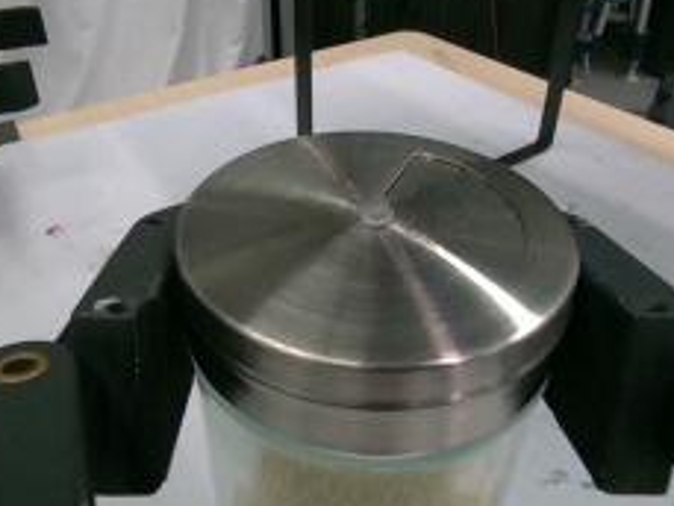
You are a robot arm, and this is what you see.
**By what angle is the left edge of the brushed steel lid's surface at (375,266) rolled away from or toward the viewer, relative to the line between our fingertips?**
0 degrees

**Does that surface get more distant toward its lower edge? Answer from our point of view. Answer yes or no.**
no

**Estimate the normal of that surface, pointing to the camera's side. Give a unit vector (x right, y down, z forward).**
x=0.04, y=-0.76, z=-0.64

